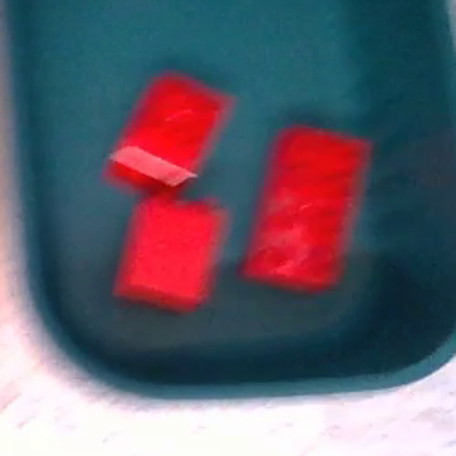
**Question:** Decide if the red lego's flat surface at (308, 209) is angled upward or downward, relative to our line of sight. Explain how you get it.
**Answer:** Normal (right, down, forward): (0.16, -0.18, -0.97)
Result: upward

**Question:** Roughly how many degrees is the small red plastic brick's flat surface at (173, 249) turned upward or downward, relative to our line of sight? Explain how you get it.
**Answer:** Normal (right, down, forward): (0.20, -0.17, -0.96)
Result: upward by 8 degrees

